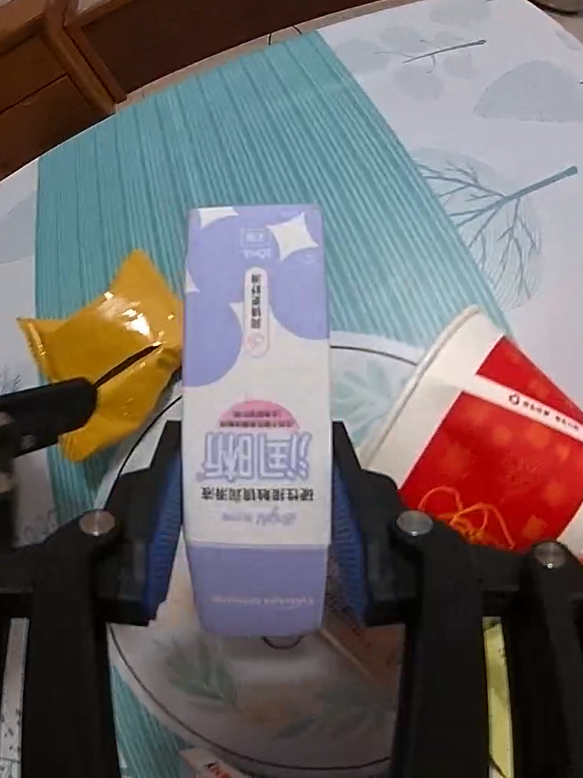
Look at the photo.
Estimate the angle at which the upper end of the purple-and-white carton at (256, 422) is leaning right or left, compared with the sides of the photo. 1° left
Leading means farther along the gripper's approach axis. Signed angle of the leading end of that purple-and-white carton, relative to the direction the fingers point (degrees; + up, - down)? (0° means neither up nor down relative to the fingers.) 64
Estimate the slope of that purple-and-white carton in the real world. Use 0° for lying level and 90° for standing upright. 12°
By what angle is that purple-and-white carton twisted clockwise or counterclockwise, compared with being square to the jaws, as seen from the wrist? 1° counterclockwise
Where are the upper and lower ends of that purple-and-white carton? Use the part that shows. (253, 206) and (260, 636)
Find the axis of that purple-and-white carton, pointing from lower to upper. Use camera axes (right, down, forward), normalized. [-0.03, -1.00, 0.04]
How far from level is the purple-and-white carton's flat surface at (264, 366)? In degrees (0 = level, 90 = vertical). 16°
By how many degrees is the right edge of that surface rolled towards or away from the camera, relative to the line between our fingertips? 4° towards
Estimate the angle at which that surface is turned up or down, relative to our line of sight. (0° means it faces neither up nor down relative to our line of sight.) 8° up
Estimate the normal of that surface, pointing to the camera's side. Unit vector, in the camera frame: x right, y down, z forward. [0.01, -0.08, -1.00]
